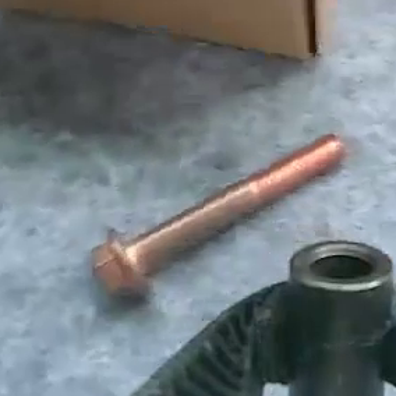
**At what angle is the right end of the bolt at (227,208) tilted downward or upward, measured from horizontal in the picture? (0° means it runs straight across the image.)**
30° upward

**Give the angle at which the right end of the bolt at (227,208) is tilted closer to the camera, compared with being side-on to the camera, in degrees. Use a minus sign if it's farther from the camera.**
1

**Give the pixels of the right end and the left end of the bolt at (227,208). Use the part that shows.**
(343,142) and (97,282)

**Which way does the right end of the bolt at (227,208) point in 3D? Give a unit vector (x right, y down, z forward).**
(0.86, -0.50, -0.04)

